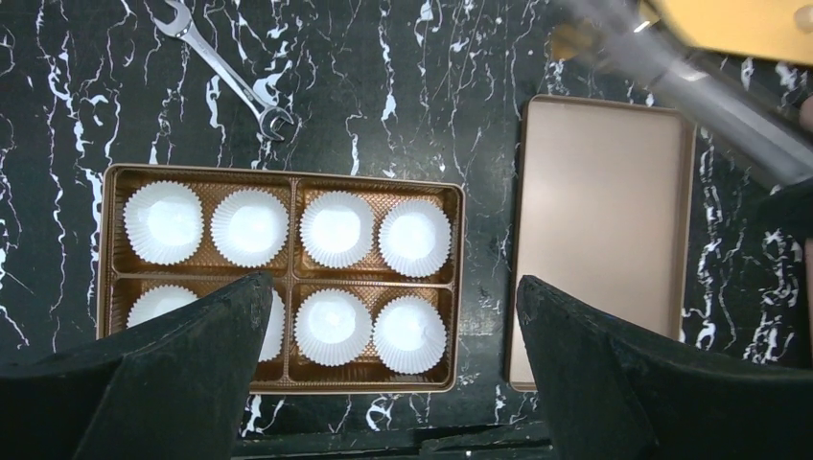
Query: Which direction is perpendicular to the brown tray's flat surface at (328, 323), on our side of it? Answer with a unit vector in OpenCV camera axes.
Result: x=0.13, y=0.01, z=-0.99
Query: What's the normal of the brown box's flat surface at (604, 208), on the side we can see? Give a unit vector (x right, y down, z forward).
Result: x=0.14, y=0.01, z=-0.99
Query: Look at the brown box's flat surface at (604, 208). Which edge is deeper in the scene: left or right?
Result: Right
